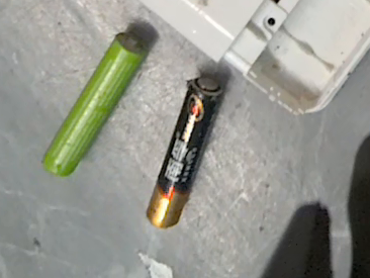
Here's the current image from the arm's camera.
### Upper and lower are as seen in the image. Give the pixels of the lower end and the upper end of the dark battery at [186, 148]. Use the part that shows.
[159, 227] and [210, 75]

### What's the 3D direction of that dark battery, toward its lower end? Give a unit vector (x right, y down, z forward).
x=-0.26, y=0.84, z=0.48

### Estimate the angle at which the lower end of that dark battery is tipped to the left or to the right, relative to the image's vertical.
18 degrees left

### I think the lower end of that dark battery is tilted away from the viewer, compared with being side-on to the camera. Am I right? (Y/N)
Y

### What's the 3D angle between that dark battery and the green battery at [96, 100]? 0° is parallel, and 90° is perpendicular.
14 degrees

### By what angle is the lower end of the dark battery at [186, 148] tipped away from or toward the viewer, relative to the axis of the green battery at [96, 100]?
1 degree toward

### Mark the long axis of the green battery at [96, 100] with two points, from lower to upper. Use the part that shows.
[51, 173] and [137, 34]

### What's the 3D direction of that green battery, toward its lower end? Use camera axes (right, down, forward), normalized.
x=-0.47, y=0.73, z=0.49

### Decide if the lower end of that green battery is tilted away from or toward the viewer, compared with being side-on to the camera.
Away

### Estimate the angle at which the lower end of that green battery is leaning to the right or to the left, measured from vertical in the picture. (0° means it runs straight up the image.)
32 degrees left

